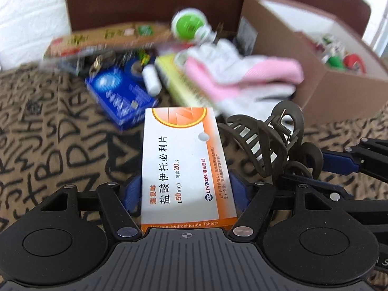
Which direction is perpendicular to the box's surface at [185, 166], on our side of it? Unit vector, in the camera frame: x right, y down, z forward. [0.13, -0.54, -0.83]
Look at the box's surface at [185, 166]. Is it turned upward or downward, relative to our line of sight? up
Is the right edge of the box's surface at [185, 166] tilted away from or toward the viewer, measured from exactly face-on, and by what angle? away by 6 degrees
